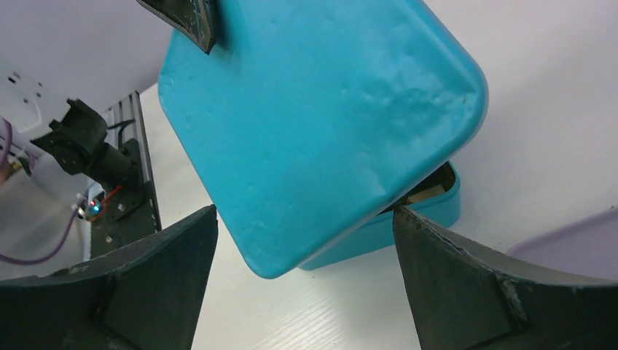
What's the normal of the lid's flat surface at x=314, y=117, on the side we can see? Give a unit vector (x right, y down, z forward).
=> x=-0.62, y=0.18, z=-0.77
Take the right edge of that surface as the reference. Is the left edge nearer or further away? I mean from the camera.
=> further away
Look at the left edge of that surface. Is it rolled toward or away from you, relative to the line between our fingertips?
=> away from me
